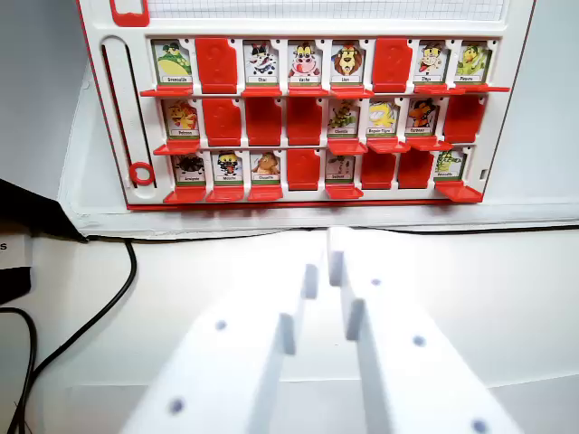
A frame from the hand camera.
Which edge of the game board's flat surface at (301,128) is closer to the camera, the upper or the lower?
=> Upper
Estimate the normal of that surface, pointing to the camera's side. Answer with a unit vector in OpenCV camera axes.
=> [0.06, 0.45, -0.89]
